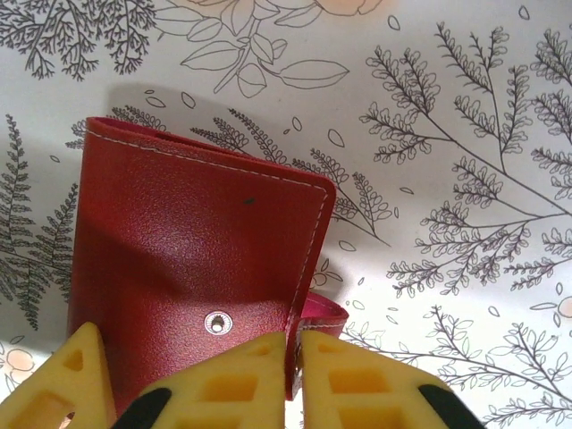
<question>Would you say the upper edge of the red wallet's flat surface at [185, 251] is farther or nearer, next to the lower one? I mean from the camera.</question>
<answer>Nearer</answer>
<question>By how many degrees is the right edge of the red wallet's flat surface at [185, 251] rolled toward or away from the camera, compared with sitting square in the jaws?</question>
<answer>3° away</answer>
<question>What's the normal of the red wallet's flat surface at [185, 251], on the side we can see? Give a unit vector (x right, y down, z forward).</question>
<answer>x=0.04, y=0.27, z=-0.96</answer>
